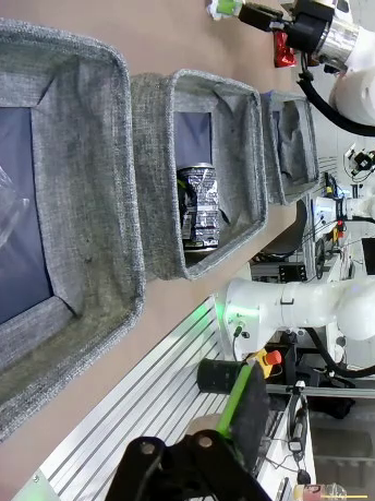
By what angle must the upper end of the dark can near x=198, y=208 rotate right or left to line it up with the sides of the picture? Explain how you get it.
Ends: upper x=193, y=164; lower x=205, y=251
Result: turn it right by 8°
